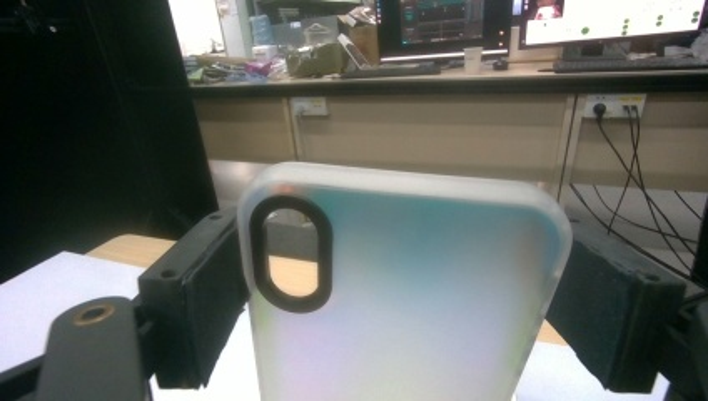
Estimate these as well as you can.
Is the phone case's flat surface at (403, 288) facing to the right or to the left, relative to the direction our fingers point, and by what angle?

6° left

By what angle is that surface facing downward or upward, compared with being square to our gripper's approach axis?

6° down

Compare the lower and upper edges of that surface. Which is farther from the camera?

Lower

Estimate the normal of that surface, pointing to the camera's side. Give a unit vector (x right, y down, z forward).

(-0.10, 0.40, -0.91)

